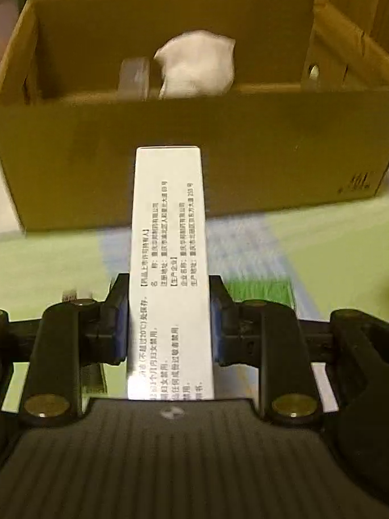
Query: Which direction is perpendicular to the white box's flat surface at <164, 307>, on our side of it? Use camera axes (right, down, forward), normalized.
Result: (0.04, -0.44, -0.90)
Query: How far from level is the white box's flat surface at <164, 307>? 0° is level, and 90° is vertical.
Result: 9 degrees
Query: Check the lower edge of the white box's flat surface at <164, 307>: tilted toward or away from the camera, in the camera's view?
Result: Toward the camera
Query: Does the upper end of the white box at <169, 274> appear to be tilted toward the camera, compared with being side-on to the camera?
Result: No
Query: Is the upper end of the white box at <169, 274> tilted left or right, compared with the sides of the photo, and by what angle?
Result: 2 degrees left
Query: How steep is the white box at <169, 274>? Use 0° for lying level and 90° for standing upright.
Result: 8 degrees
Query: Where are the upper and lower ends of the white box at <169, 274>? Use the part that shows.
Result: <165, 146> and <173, 400>
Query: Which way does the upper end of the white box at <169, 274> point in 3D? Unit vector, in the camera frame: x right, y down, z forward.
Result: (-0.06, -0.89, 0.45)
